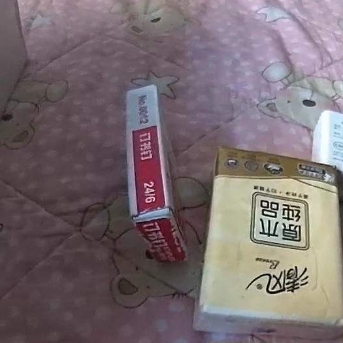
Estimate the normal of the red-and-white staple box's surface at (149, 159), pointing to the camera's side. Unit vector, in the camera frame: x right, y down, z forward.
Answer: (-0.21, -0.61, -0.76)
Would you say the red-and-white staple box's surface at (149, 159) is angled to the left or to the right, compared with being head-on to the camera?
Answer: Left.
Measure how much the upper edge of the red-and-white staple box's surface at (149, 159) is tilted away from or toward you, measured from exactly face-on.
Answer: 41 deg away.
